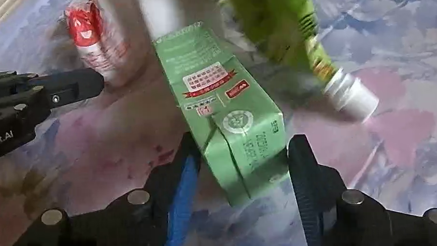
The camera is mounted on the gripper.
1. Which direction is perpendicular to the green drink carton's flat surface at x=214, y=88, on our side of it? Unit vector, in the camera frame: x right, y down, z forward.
[-0.24, -0.59, -0.77]
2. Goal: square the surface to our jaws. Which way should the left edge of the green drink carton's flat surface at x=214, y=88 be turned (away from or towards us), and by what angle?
Turn it 11 degrees towards us.
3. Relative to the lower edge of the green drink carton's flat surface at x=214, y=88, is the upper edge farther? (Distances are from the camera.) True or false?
True.
